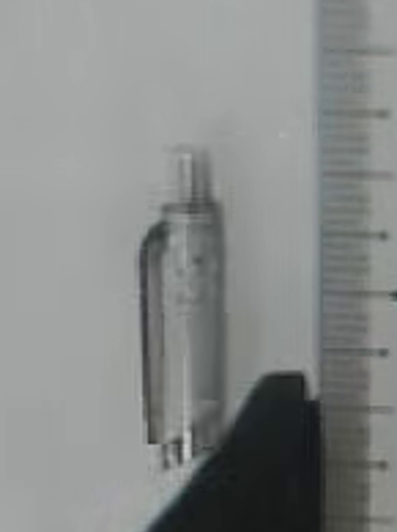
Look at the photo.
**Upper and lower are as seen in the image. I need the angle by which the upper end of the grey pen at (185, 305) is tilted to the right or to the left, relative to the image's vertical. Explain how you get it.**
Ends: upper (185, 149); lower (185, 466)
Result: 0°

